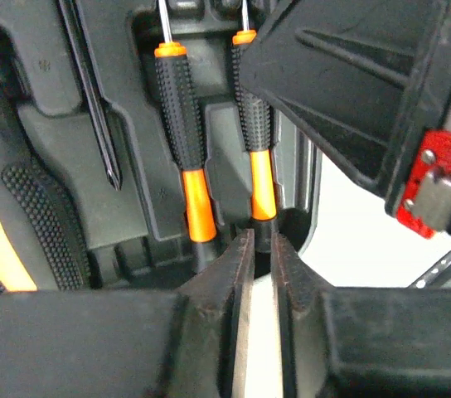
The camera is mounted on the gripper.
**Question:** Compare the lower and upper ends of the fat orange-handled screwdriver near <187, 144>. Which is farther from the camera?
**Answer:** Lower.

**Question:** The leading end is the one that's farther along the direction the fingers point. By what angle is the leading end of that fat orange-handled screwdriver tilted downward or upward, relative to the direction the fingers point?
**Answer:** 64° up.

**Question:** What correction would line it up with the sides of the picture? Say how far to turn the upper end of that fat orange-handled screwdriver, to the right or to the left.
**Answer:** Turn it 11° right.

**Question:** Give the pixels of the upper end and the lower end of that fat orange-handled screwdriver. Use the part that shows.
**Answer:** <160, 0> and <210, 268>

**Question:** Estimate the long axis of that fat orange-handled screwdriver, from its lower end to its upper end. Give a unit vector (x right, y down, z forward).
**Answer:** [-0.14, -0.91, -0.39]

